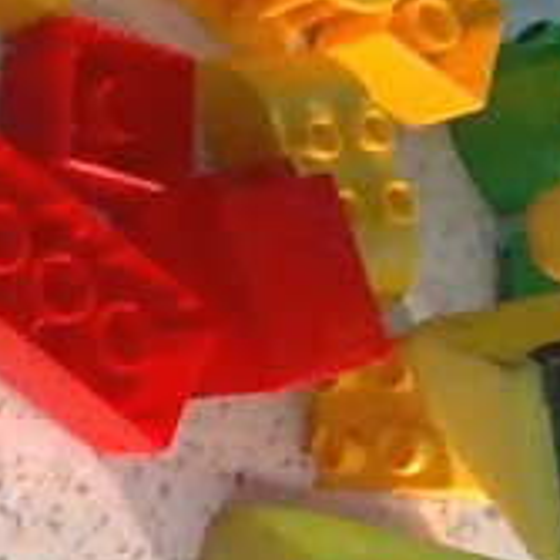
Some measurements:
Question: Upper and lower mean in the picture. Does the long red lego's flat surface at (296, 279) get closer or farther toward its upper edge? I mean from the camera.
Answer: Farther.

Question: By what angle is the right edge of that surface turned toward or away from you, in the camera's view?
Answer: 46 deg away from me.

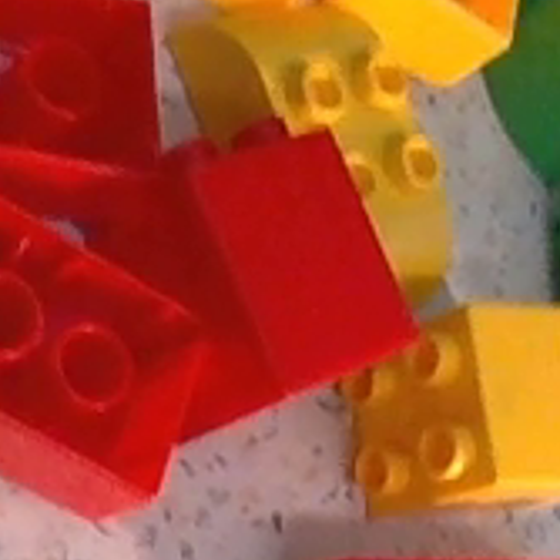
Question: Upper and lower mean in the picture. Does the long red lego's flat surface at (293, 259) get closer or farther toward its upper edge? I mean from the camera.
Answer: Farther.

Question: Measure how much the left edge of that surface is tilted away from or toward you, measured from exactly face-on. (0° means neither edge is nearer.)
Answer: 40 deg toward me.

